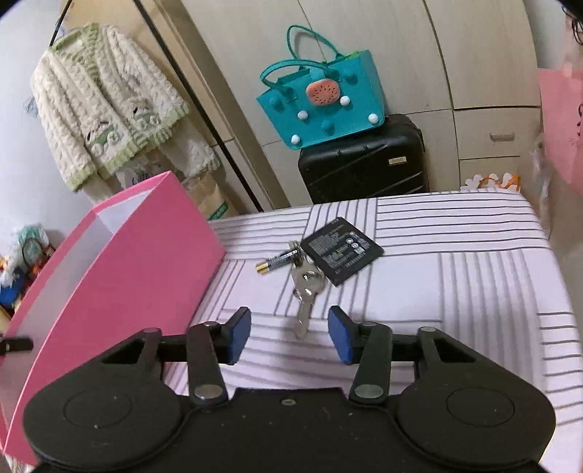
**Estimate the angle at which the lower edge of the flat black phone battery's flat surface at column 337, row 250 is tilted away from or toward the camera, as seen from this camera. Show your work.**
Normal (right, down, forward): [-0.36, -0.71, -0.60]
Result: 45 deg toward

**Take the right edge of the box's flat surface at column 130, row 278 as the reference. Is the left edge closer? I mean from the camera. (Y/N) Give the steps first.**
Normal (right, down, forward): [0.90, -0.07, -0.43]
Result: Y

